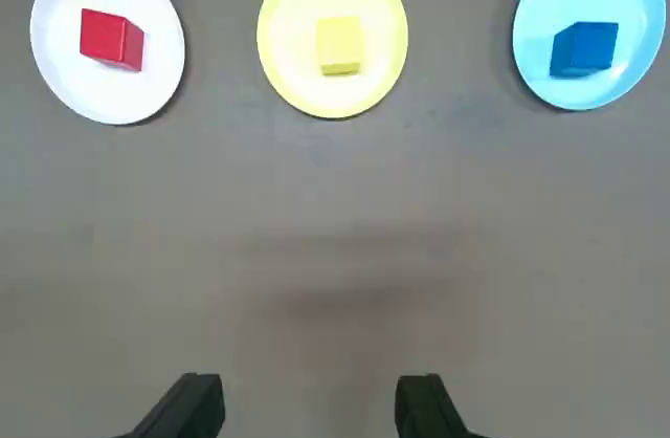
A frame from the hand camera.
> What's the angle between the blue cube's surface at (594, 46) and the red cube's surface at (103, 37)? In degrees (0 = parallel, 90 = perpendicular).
5°
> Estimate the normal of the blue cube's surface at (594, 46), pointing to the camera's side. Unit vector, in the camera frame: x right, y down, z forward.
(-0.05, 0.15, -0.99)
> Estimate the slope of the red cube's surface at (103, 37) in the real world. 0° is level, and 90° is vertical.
2°
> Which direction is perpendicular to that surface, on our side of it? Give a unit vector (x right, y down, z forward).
(0.04, 0.13, -0.99)
